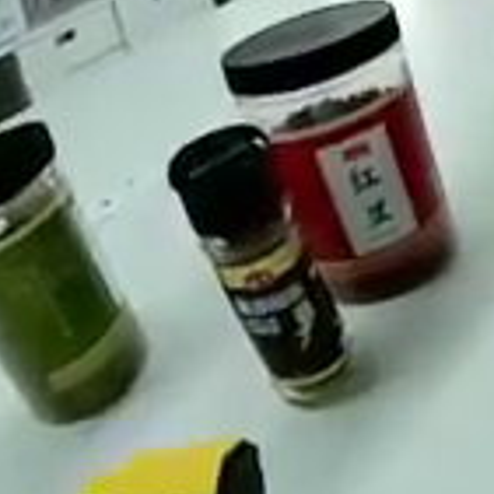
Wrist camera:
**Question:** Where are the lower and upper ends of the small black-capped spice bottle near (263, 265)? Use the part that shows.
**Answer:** (330, 390) and (205, 137)

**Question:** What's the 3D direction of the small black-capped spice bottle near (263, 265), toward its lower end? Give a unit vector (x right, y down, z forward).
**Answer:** (0.40, 0.82, 0.41)

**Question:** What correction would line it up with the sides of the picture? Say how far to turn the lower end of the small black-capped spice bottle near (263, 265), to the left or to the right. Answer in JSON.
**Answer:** {"turn": "left", "degrees": 26}

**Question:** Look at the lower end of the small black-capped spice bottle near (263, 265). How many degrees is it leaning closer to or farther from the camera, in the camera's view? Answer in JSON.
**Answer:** {"direction": "farther", "degrees": 27}

